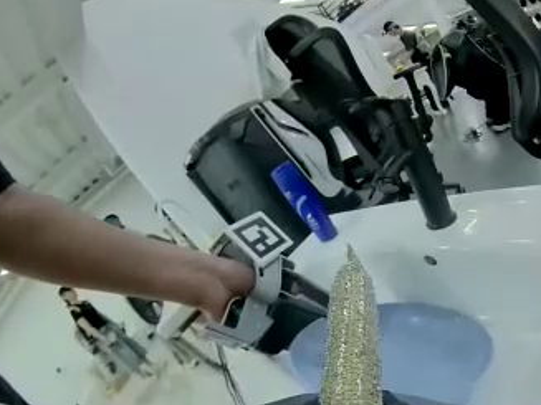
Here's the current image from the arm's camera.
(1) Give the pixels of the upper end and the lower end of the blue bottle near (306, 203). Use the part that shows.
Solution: (280, 165) and (331, 239)
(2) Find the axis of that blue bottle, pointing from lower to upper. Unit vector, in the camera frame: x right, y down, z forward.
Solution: x=-0.59, y=-0.80, z=-0.13
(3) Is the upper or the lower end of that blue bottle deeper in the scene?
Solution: the lower end
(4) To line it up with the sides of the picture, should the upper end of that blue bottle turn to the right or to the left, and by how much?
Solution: turn it to the right by 34°
